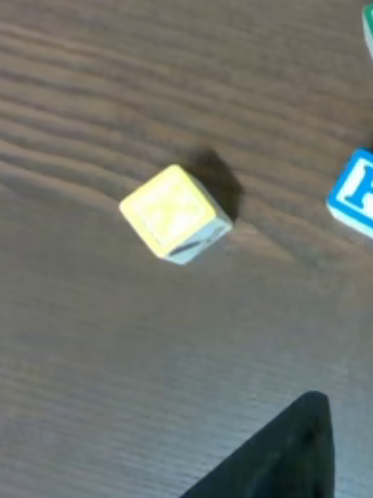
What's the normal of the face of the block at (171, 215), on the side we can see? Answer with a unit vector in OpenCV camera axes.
[-0.31, -0.12, -0.94]
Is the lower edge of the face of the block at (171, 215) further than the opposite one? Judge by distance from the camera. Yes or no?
no
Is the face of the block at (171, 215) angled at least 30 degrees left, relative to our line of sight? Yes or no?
no
